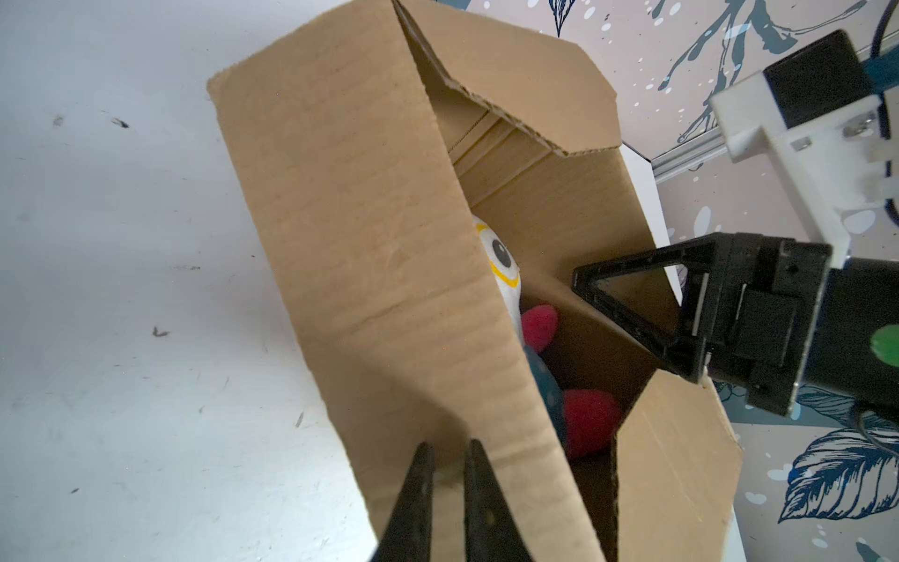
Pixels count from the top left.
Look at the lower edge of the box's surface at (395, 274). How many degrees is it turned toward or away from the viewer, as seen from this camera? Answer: 2 degrees away.
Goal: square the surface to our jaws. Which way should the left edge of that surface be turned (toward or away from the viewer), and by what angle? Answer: Turn it 8 degrees toward the viewer.
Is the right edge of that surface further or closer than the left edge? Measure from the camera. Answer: Closer.
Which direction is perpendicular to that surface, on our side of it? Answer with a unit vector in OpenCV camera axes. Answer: [-0.12, 0.06, -0.99]
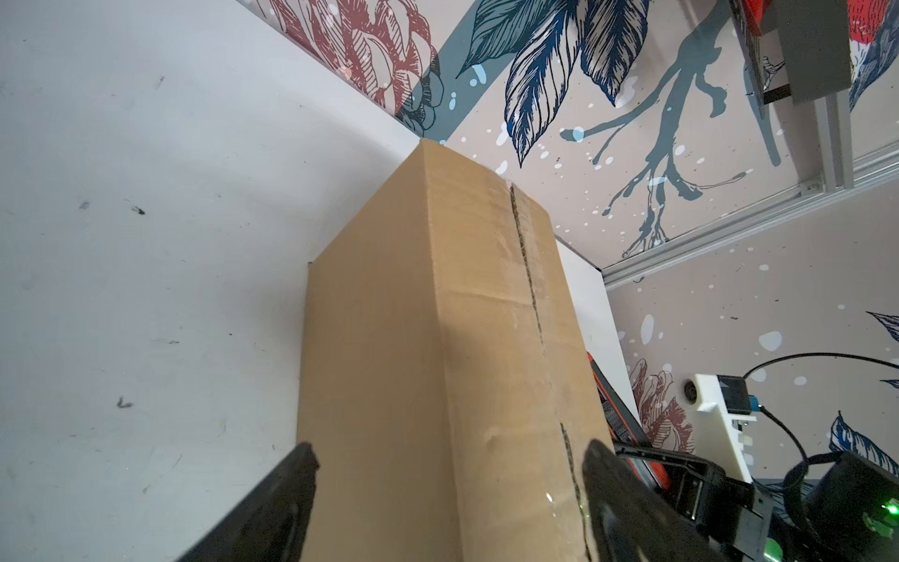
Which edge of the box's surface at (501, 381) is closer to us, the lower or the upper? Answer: Lower.
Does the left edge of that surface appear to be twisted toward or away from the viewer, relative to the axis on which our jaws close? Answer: Toward.
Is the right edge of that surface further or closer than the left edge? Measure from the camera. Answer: Further.
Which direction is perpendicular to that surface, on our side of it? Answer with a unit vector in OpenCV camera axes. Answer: [0.60, -0.37, -0.71]
